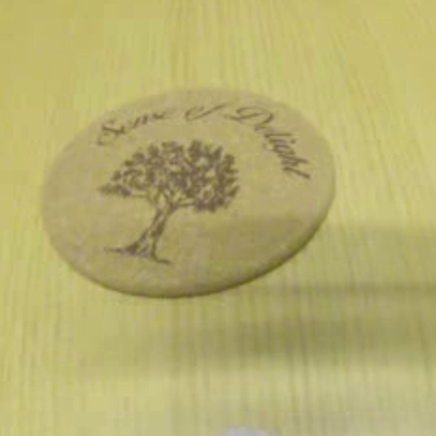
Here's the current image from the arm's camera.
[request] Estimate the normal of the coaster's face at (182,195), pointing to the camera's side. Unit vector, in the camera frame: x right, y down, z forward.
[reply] [-0.10, -0.59, -0.80]
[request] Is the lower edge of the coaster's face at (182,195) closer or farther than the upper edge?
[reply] closer
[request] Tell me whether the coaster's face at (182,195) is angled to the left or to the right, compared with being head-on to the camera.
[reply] left
